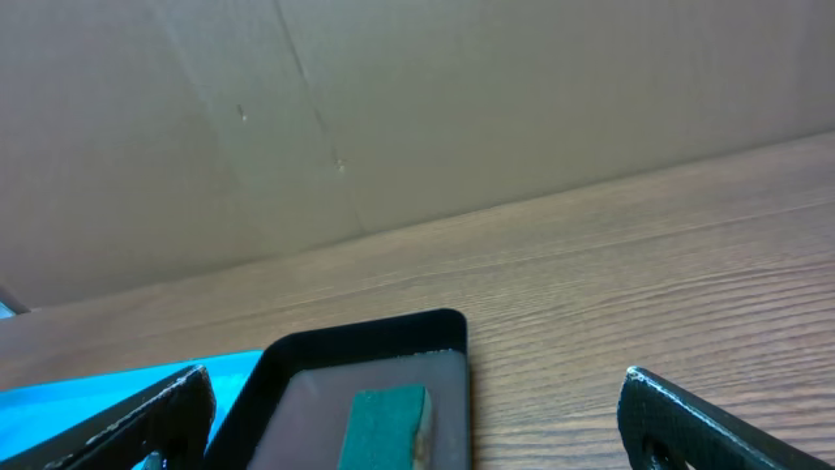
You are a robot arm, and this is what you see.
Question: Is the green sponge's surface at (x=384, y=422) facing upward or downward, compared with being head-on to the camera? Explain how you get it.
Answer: Normal (right, down, forward): (-0.22, -0.88, -0.43)
Result: up

